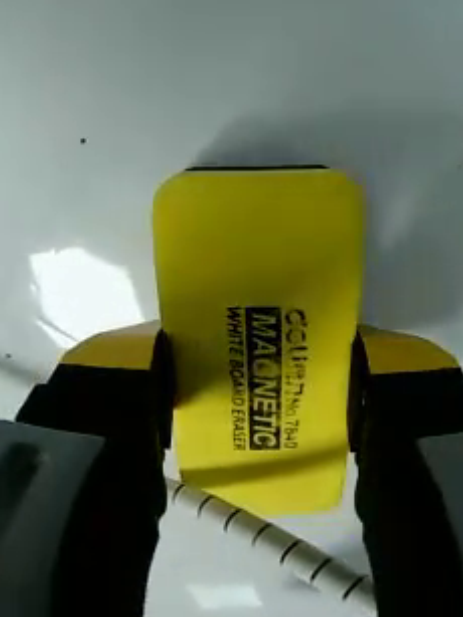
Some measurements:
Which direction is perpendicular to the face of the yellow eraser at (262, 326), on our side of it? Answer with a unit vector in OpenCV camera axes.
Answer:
(-0.06, 0.34, -0.94)
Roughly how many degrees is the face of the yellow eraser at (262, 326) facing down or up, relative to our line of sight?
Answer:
Down by 22°
